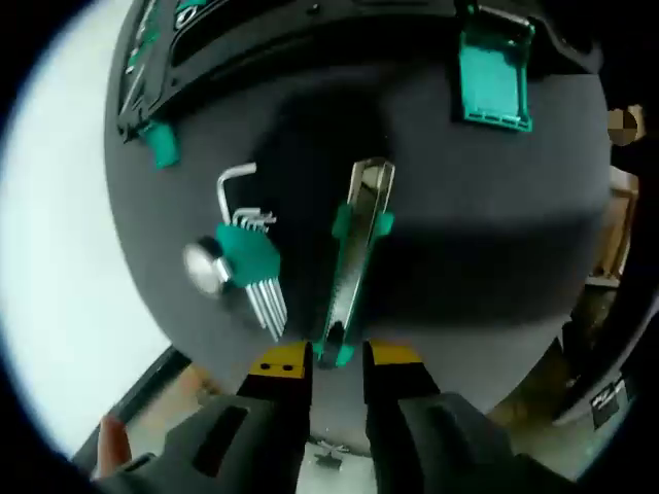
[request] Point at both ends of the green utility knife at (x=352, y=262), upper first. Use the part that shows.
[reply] (x=374, y=156) and (x=327, y=367)
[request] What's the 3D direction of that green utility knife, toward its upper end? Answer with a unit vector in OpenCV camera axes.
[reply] x=0.15, y=-0.90, z=-0.41
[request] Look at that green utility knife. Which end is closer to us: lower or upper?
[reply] upper
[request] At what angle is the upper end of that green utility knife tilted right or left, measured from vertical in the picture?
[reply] 13 degrees right
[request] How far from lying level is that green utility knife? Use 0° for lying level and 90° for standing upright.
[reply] 4 degrees
